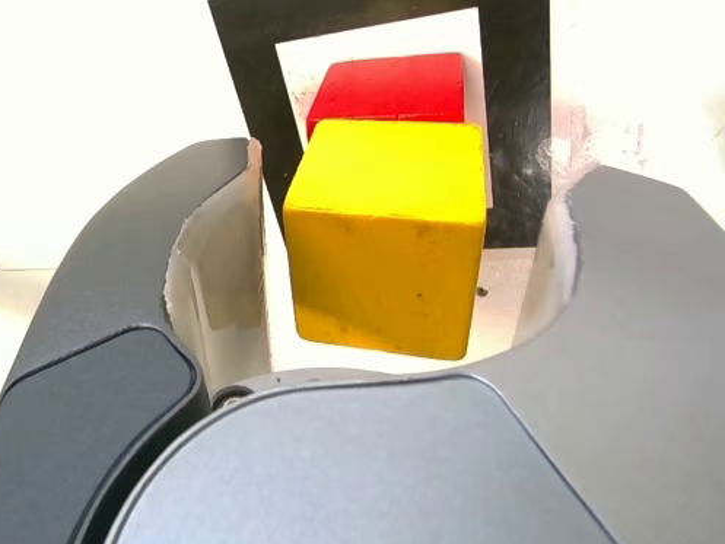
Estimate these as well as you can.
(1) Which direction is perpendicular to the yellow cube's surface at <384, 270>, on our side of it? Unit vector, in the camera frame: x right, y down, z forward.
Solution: [-0.16, 0.53, -0.83]
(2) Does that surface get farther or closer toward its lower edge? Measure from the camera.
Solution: Farther
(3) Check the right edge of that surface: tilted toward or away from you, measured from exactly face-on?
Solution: Toward me
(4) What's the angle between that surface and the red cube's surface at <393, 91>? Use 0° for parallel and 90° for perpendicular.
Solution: 79°
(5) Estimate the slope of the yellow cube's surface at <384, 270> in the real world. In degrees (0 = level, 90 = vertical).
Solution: 10°
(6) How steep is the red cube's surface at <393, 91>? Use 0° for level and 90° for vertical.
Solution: 89°
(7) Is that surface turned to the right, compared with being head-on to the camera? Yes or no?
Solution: No
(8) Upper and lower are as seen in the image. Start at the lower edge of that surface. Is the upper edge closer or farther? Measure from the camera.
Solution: Farther
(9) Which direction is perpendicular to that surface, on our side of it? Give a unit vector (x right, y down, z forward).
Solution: [-0.08, -0.73, -0.68]
